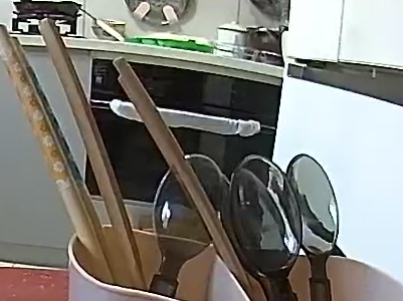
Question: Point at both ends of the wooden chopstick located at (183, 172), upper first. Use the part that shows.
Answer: (114, 60) and (245, 289)

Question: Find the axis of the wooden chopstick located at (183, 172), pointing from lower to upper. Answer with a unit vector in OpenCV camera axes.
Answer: (-0.48, -0.87, 0.12)

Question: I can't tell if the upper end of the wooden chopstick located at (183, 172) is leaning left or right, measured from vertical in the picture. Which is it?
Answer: left

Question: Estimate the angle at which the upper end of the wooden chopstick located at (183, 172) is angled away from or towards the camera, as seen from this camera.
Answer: away by 6 degrees

